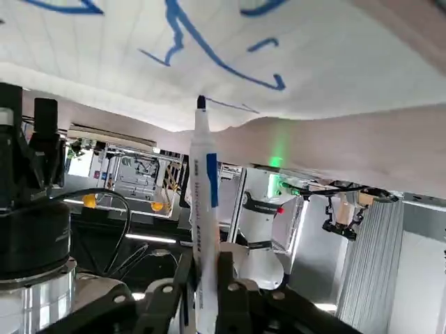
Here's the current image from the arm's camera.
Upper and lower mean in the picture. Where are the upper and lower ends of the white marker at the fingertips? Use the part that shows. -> (200, 95) and (209, 333)
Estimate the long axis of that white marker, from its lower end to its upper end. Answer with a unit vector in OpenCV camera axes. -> (-0.03, -0.99, -0.15)
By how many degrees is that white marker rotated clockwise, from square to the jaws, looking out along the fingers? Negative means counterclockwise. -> -1
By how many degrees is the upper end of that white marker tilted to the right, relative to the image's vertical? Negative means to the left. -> -2
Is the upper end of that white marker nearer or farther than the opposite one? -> nearer
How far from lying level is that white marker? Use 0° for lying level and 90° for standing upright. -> 75 degrees
